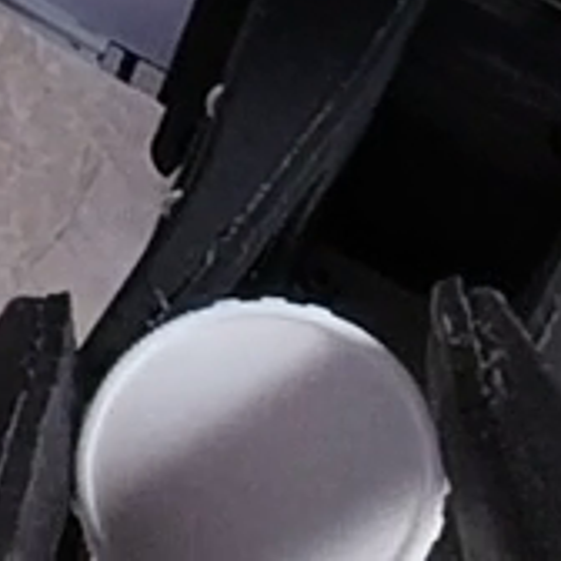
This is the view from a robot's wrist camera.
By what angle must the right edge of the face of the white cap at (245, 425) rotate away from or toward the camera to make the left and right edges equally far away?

Turn it toward the camera by 5 degrees.

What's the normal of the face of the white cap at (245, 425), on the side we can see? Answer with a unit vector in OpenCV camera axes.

x=0.12, y=-0.13, z=-0.99

